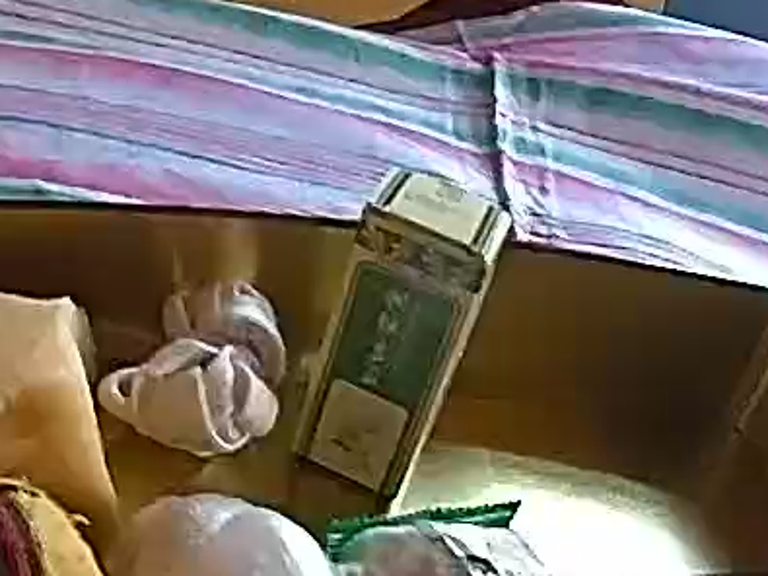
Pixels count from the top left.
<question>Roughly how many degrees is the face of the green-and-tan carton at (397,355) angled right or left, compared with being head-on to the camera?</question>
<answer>left by 15°</answer>
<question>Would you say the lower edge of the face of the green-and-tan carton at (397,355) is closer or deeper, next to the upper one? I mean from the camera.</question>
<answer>deeper</answer>
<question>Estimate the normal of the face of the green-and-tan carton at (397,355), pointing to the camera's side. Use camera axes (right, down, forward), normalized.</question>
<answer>[-0.24, 0.39, -0.89]</answer>
